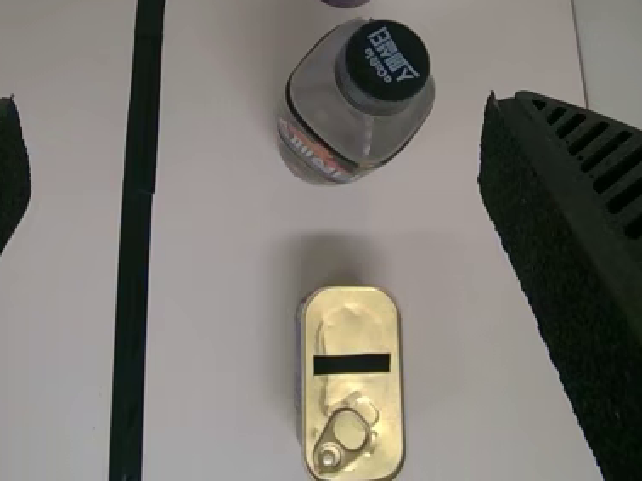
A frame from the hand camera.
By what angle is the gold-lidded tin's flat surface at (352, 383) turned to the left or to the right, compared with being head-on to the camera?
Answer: 10° right
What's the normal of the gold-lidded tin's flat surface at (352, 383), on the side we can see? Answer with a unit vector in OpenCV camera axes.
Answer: (0.13, -0.05, -0.99)
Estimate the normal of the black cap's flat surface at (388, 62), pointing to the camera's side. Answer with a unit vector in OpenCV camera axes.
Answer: (0.13, -0.06, -0.99)
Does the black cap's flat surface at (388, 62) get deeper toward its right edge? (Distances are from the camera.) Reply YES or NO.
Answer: YES
